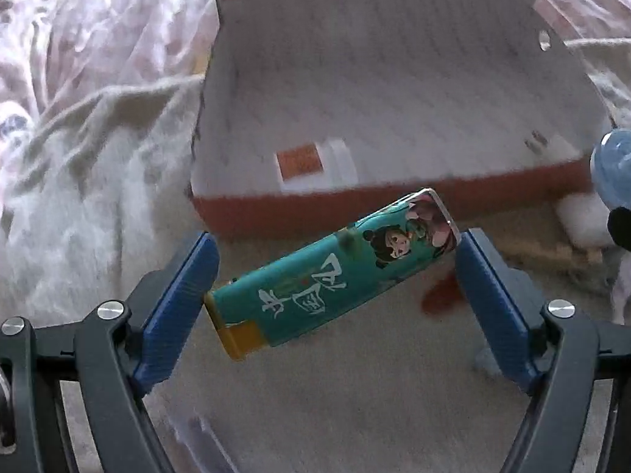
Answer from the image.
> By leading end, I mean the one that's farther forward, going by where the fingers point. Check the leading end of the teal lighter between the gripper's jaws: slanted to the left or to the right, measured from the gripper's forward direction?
to the right
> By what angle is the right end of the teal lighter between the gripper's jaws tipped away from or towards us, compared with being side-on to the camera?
6° away from us
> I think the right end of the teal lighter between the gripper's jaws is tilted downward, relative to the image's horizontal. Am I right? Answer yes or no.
no
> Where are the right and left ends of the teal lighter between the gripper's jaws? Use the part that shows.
(x=446, y=210) and (x=215, y=330)
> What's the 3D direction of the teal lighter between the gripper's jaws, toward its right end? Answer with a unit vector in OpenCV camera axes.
(0.89, -0.45, 0.09)
